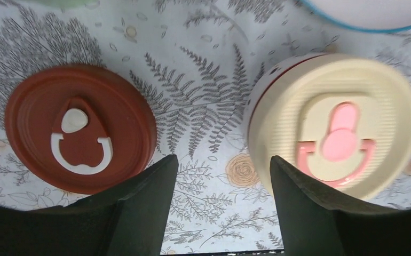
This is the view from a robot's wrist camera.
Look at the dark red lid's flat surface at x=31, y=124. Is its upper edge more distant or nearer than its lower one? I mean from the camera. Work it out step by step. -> Normal (right, down, forward): x=0.01, y=0.36, z=-0.93
Result: Nearer
